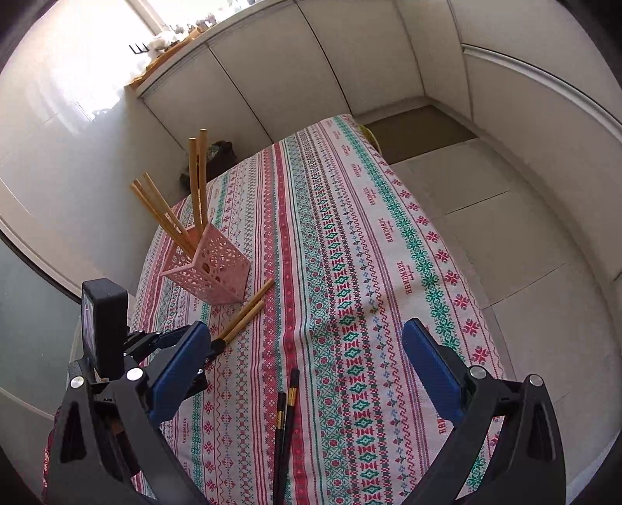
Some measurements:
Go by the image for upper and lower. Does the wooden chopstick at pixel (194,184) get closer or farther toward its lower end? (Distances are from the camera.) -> farther
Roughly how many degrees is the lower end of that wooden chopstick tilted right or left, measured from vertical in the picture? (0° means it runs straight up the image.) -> right by 4°
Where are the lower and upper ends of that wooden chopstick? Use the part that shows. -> (199,231) and (192,137)
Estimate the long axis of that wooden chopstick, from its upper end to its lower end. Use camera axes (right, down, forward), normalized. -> (-0.11, 0.84, 0.53)
